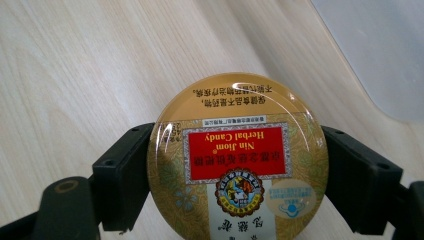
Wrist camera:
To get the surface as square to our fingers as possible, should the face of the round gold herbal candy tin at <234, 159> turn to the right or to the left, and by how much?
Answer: turn it 1 degree to the right
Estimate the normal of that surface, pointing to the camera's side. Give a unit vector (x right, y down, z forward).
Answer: [-0.01, -0.05, -1.00]
